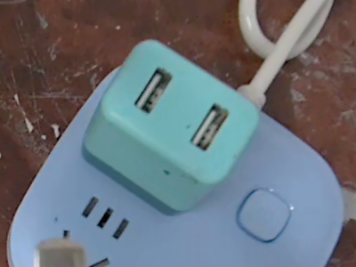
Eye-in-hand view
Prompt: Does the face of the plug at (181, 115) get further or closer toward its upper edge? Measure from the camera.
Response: further

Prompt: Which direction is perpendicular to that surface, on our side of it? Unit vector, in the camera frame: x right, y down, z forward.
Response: x=0.24, y=-0.28, z=-0.93

